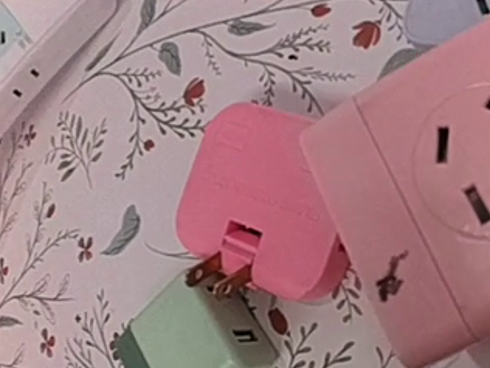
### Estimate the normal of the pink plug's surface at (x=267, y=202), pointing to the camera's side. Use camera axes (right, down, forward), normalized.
(-0.57, -0.20, -0.80)

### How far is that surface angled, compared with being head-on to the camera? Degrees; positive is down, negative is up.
-12

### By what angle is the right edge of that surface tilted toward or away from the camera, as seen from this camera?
Toward by 33°

